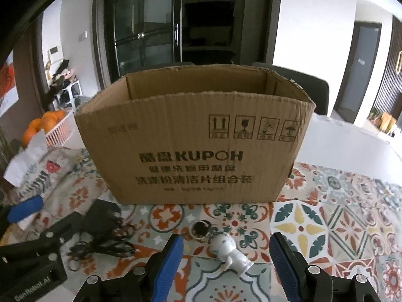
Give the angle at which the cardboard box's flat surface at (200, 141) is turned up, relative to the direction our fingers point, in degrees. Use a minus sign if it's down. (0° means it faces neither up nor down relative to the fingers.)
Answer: -38
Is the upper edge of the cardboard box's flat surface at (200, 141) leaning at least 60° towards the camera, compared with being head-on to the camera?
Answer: No.
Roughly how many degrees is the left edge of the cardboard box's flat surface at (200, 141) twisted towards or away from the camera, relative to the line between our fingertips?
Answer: Towards by 4°.
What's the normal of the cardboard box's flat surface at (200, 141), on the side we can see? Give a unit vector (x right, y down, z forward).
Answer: (-0.03, 0.63, -0.78)
